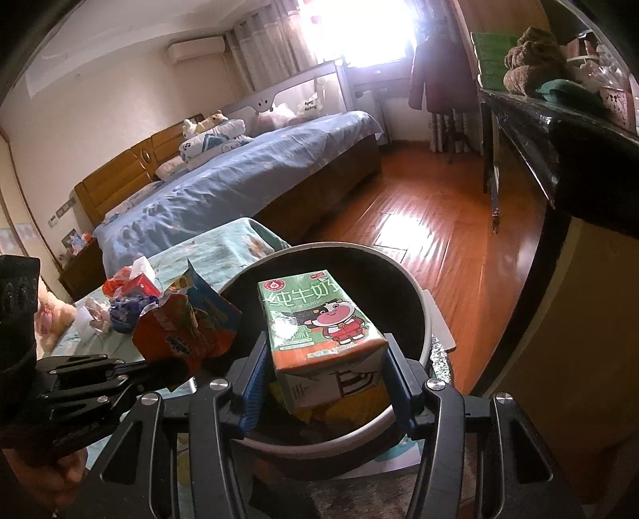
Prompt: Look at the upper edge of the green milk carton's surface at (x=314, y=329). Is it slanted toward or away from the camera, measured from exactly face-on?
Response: Away.

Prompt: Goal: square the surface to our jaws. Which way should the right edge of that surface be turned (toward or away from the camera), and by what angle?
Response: Turn it 7 degrees away from the camera.

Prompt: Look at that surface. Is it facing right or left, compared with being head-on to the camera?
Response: Left.

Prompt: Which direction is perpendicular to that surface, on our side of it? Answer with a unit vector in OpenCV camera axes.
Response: (-0.14, -0.90, -0.41)

